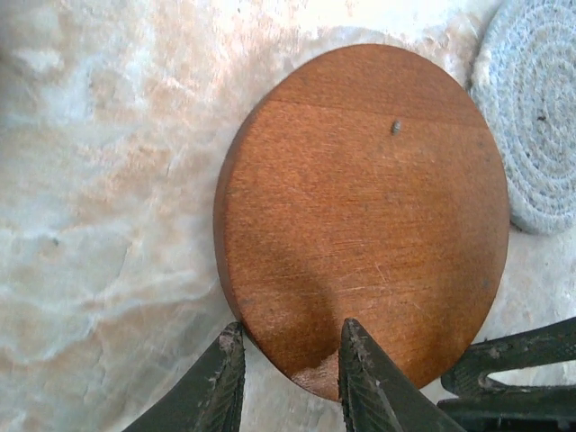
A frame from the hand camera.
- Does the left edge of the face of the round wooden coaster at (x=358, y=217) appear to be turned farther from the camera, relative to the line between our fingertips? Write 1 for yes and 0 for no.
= 0
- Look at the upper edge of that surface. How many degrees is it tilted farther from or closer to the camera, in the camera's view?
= 1° closer to the camera.
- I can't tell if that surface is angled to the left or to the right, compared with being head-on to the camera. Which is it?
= To the right.
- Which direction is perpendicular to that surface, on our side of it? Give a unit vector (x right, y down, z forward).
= (0.43, 0.01, -0.90)
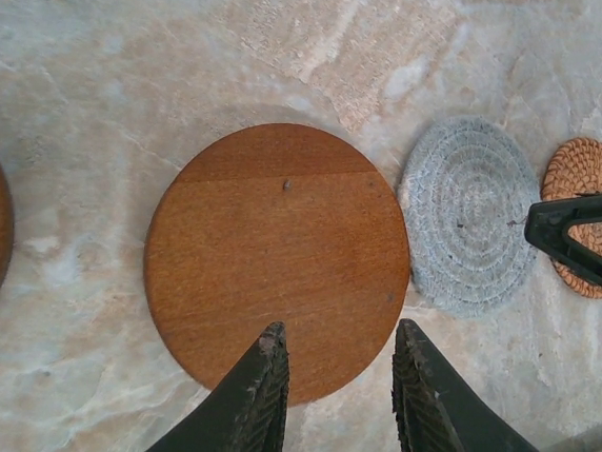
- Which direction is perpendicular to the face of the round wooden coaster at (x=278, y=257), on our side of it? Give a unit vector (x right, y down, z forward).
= (0.41, -0.04, -0.91)
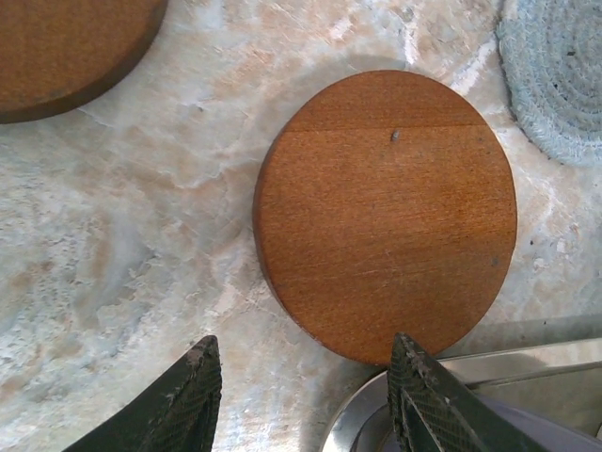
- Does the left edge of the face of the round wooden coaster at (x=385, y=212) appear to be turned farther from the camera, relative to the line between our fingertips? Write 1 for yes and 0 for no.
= 0
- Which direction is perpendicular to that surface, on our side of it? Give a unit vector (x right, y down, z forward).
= (0.31, 0.02, -0.95)
